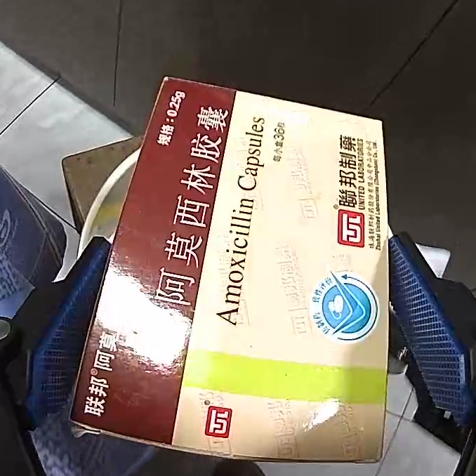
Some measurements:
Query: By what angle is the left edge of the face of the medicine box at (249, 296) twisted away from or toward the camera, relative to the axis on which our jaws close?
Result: 8 degrees toward.
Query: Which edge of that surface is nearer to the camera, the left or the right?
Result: Left.
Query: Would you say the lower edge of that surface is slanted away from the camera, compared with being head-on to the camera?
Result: No.
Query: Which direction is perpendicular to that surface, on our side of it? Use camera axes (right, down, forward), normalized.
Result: x=0.13, y=-0.28, z=-0.95
